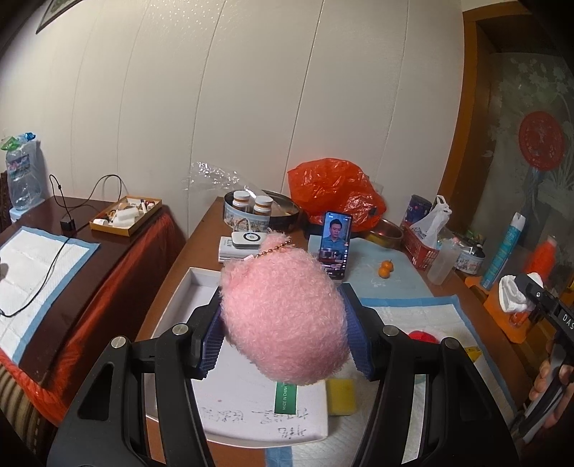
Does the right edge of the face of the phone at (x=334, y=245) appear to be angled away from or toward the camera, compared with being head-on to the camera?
away
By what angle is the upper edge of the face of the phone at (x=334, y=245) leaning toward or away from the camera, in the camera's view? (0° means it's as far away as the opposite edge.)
toward by 4 degrees
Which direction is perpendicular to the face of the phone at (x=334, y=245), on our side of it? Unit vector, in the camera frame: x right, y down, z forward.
(0.13, 0.02, -0.99)
